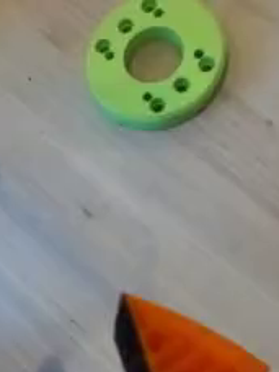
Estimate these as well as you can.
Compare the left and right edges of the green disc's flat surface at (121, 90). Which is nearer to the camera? Right
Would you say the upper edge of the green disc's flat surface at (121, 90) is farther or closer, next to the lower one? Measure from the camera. Farther
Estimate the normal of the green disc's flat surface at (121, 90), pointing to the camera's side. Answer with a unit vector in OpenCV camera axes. (-0.10, -0.22, -0.97)
